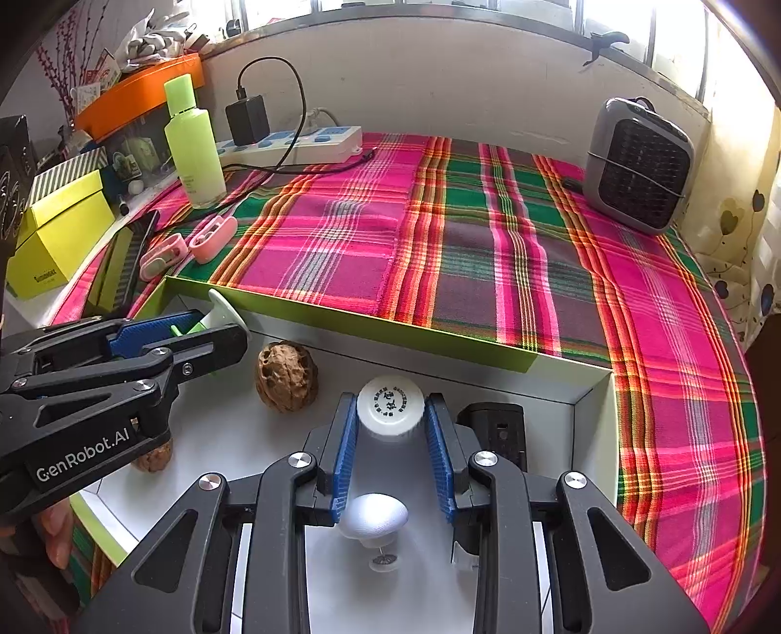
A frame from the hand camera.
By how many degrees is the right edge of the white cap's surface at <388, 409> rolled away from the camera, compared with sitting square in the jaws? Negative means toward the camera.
-5
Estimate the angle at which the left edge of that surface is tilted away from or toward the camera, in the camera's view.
away from the camera by 5 deg
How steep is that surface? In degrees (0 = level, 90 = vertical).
3 deg
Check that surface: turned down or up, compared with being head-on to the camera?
up
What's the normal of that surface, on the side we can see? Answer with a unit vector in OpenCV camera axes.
x=-0.07, y=-0.61, z=-0.79
